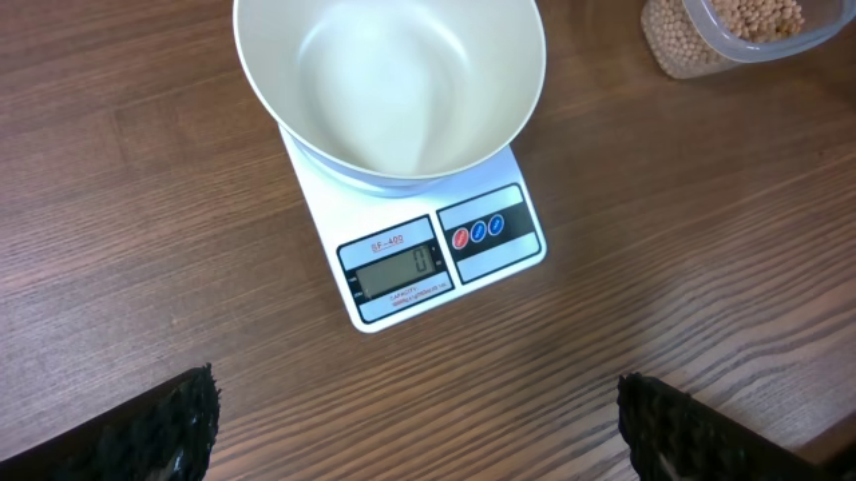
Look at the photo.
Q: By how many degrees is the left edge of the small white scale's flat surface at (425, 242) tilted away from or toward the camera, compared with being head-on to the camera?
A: 14 degrees toward the camera.
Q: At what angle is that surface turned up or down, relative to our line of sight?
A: 3 degrees up.
